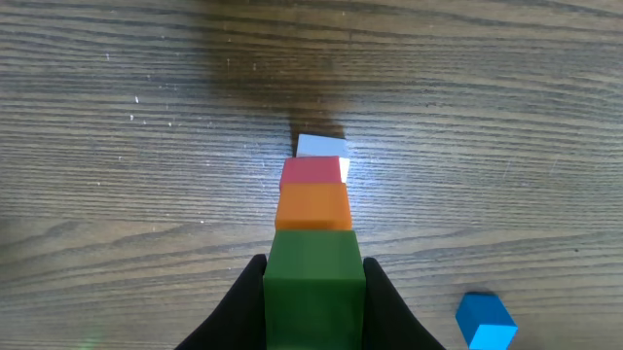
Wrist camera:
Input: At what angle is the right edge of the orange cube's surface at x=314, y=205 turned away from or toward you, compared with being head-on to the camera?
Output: toward me by 5 deg
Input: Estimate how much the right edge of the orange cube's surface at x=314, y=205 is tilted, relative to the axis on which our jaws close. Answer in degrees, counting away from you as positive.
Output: -4
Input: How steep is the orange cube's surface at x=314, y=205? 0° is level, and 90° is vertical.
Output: 85 deg
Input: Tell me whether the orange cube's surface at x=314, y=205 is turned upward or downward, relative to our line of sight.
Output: upward
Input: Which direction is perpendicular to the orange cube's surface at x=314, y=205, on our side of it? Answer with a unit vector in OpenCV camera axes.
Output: [-0.06, -0.85, -0.52]
